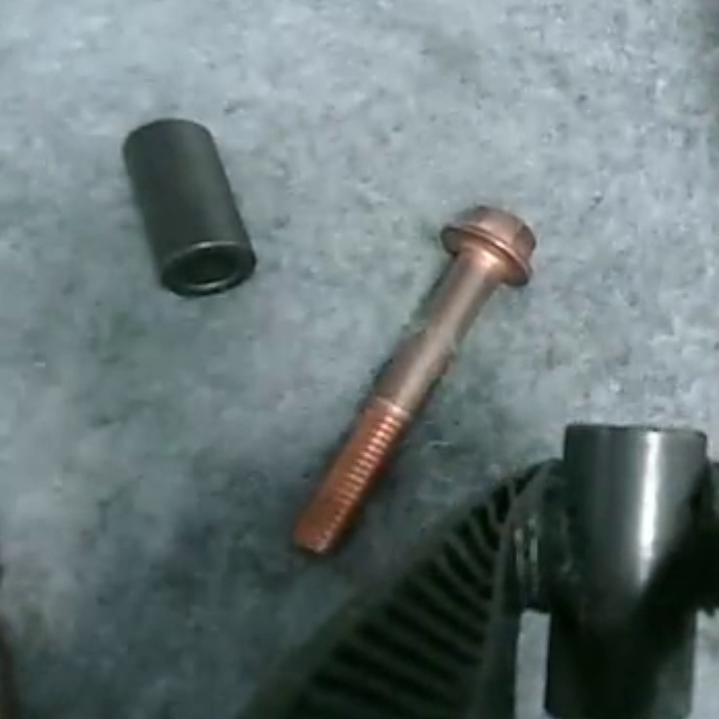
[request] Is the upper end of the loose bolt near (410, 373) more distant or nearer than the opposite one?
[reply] more distant
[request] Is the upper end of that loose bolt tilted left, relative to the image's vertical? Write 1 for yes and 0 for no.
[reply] 0
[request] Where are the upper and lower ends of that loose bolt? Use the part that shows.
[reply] (505, 210) and (306, 551)
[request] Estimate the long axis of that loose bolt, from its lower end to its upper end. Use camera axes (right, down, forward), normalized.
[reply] [0.48, -0.84, 0.26]
